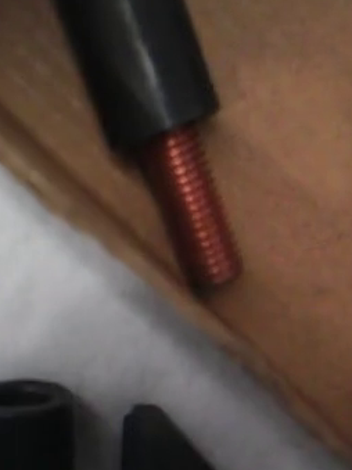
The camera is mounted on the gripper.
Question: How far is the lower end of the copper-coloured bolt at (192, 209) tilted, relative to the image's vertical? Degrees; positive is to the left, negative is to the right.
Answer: -21

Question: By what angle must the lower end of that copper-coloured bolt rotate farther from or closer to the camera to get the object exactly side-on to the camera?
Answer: Turn it closer to the camera by 8°

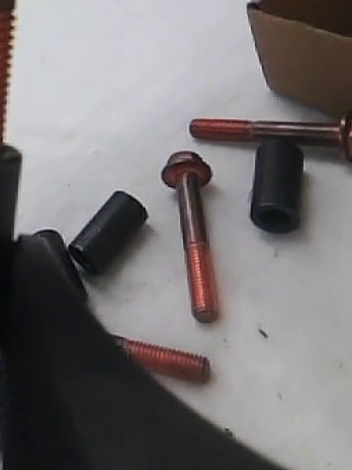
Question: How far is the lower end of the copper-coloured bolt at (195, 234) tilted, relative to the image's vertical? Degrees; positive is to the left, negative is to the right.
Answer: -9

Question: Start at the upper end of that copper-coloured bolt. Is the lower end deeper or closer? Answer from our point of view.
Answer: Closer

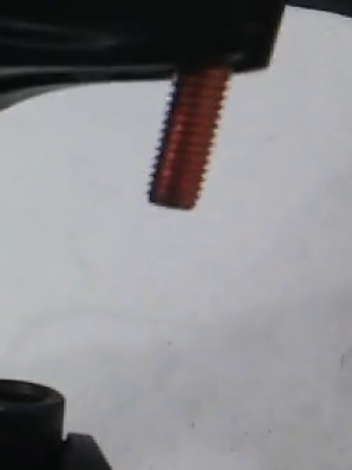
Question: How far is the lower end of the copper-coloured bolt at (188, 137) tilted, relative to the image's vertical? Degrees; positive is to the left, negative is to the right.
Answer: 12

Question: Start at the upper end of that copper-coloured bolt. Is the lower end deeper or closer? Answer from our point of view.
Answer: Deeper

